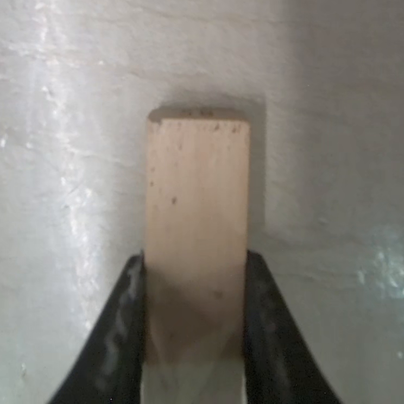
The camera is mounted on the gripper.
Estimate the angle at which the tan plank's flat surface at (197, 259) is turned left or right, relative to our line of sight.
1° right.
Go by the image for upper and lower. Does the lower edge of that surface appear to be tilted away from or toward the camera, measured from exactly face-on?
Away from the camera.
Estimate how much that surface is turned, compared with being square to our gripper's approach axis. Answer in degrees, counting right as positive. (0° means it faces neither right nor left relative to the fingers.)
0
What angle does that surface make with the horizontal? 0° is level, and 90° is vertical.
4°.
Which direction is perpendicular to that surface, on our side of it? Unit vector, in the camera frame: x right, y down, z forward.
[0.02, 0.31, -0.95]
